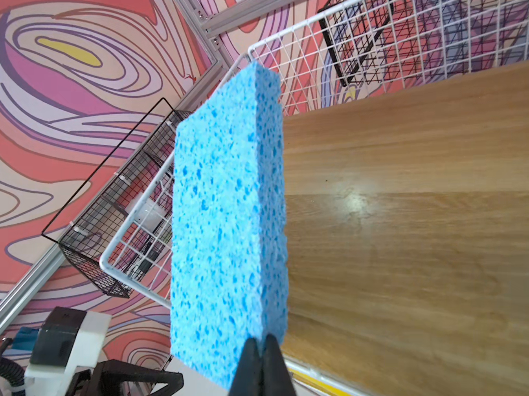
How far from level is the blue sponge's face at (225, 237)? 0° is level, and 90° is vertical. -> 32°.
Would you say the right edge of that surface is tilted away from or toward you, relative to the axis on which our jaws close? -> Toward me.
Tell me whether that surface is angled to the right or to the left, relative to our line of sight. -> To the left.
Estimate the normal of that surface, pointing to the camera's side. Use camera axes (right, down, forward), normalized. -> x=-0.70, y=-0.11, z=-0.71
